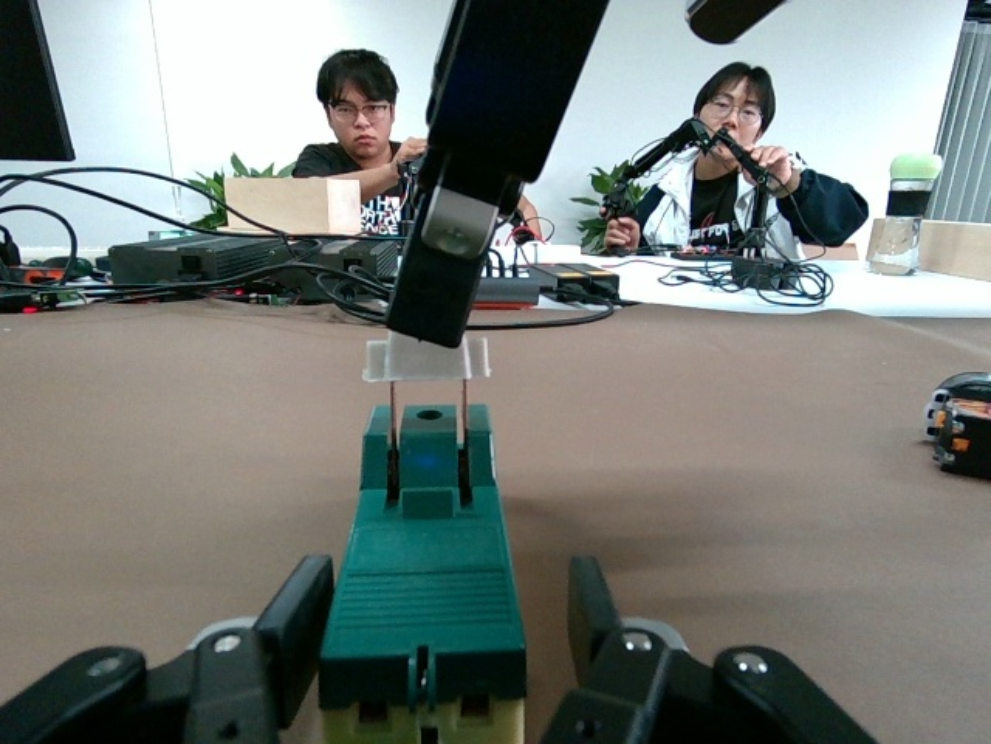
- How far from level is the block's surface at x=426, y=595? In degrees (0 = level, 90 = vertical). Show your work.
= Normal (right, down, forward): x=0.01, y=-0.95, z=-0.31
Up: x=0.02, y=-0.96, z=-0.29
Result: 2 degrees.
